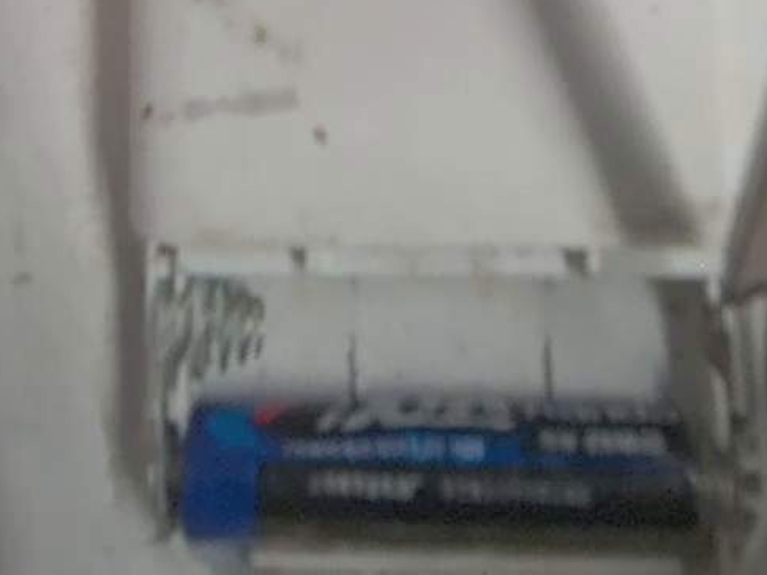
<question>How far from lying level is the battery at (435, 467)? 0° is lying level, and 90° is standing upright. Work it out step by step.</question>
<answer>Ends: right (694, 466); left (182, 467)
Axis, left to right (right, down, forward): (1.00, -0.02, -0.06)
Up: (-0.05, 0.35, -0.93)
Result: 0°</answer>
